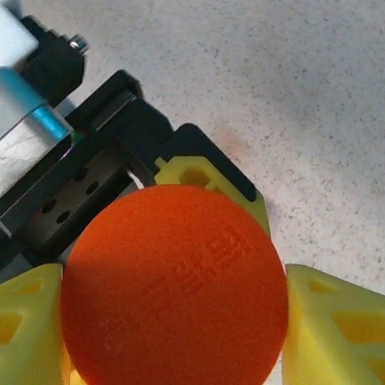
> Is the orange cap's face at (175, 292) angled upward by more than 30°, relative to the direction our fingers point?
yes
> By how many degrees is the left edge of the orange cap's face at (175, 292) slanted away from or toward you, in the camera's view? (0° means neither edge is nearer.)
0°
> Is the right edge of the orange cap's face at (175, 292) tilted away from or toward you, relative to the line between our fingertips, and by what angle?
0°
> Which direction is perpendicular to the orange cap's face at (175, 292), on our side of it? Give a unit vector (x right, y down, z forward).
x=0.05, y=-0.20, z=-0.98
